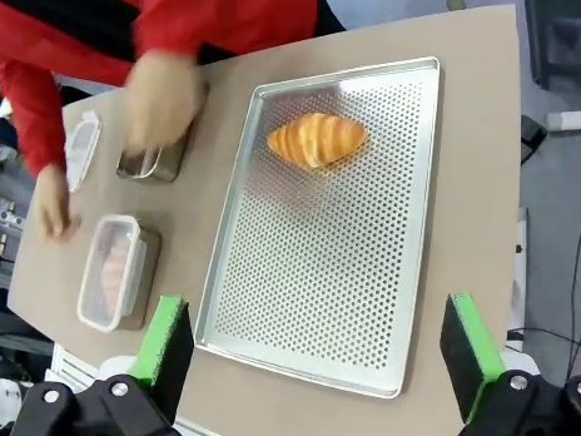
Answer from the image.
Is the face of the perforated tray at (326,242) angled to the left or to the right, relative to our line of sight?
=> Left.
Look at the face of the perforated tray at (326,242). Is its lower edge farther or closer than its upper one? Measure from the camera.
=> Closer.
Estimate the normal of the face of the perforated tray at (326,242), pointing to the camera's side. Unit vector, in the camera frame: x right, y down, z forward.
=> x=-0.57, y=-0.29, z=-0.77
